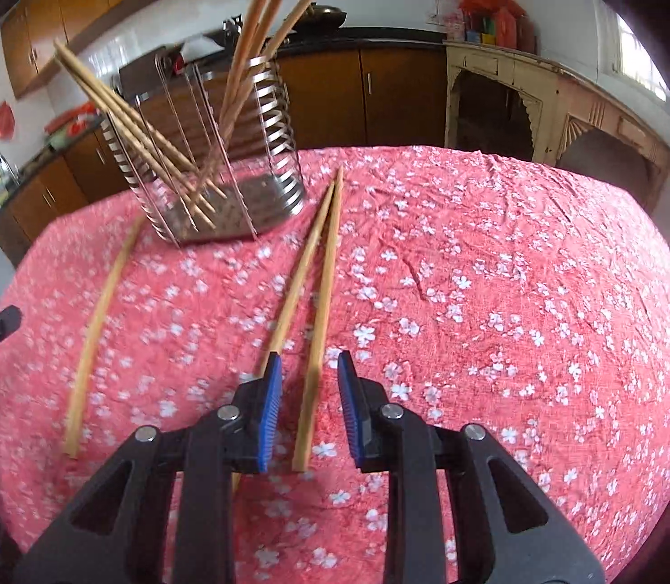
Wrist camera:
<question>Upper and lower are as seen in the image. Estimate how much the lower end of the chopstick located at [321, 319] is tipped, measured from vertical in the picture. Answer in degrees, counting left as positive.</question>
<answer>8</answer>
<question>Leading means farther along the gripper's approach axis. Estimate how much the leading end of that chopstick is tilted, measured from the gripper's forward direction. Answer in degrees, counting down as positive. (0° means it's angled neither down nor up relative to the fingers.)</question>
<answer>-38</answer>
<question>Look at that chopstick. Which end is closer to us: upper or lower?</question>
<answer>lower</answer>
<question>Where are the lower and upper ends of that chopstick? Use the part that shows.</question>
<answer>[298, 471] and [341, 166]</answer>
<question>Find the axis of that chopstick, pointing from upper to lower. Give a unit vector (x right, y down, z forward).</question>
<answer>(-0.09, 0.79, -0.61)</answer>
